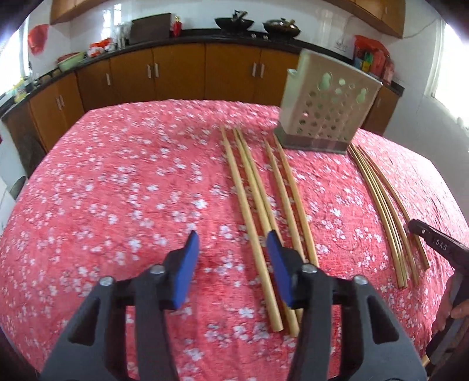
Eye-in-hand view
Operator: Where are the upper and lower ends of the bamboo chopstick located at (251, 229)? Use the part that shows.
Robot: (222, 126) and (278, 331)
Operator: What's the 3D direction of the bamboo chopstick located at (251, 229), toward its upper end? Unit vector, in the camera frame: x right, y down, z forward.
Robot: [-0.19, -0.75, 0.63]
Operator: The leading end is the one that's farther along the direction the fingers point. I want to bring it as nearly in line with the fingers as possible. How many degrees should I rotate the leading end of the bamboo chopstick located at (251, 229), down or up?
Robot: Turn it 35° down.
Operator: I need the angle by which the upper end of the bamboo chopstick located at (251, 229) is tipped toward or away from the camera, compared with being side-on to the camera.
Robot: 38° away.
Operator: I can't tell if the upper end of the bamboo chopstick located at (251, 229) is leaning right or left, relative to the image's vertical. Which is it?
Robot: Left.
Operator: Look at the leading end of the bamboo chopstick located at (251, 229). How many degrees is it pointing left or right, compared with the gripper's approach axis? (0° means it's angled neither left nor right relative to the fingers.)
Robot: 13° left.
